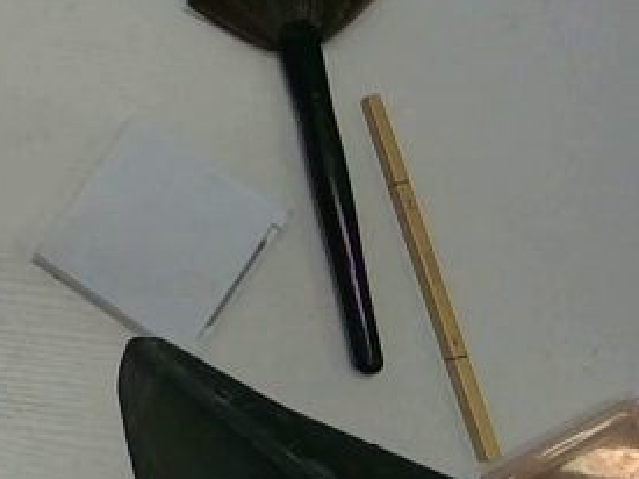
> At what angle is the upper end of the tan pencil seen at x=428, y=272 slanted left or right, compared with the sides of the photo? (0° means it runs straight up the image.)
Left by 18 deg
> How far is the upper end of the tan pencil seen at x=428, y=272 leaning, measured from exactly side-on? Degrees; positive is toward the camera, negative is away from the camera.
-6
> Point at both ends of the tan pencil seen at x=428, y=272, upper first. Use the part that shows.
x=370, y=96 and x=489, y=460
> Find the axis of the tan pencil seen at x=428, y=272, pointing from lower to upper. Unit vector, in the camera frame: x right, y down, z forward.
[-0.26, -0.95, 0.16]
